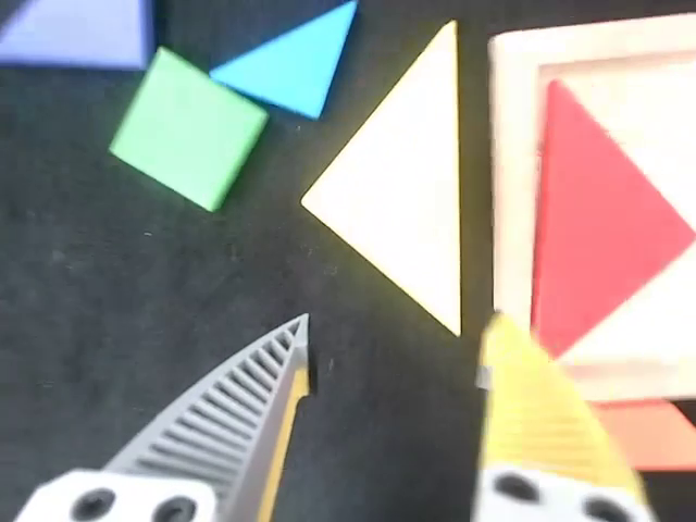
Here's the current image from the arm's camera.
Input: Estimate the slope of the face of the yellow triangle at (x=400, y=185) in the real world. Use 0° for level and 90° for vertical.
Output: 1 degree
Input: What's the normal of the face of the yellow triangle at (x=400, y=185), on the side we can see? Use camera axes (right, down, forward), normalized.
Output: [-0.01, 0.28, -0.96]
